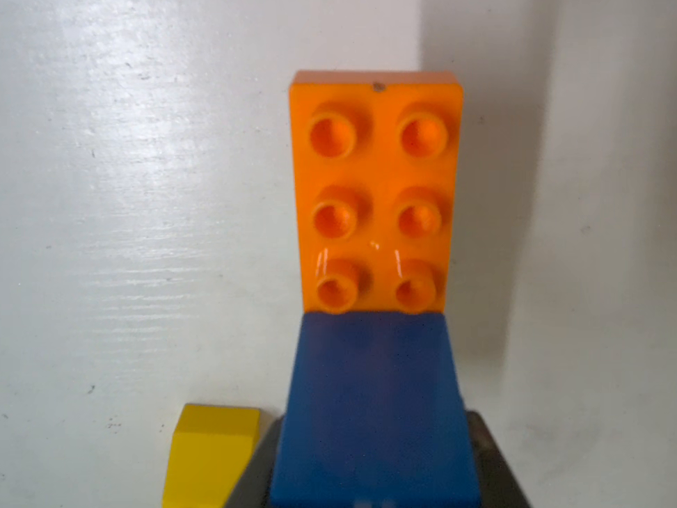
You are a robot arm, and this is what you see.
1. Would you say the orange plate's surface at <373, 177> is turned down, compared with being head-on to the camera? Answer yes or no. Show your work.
Normal (right, down, forward): x=0.00, y=0.53, z=-0.85
Result: yes
